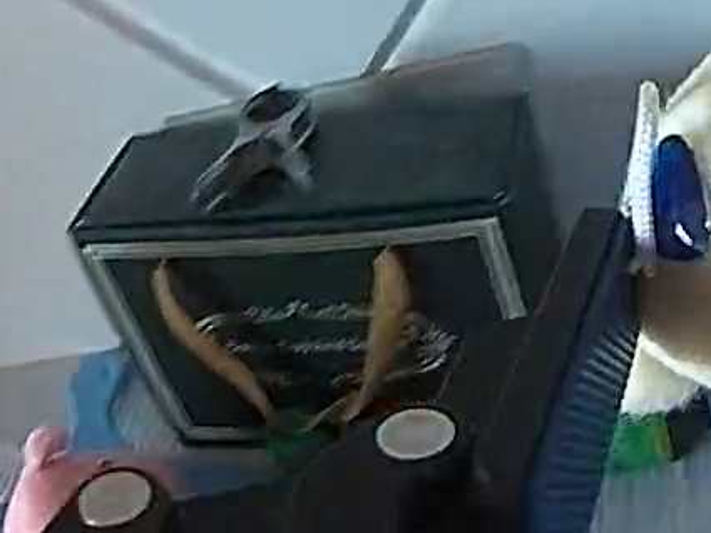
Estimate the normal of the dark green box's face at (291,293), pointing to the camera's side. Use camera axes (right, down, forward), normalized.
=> x=-0.22, y=0.62, z=-0.75
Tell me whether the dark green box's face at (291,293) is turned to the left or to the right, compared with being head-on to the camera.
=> left
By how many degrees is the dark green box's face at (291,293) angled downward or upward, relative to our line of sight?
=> 42° down
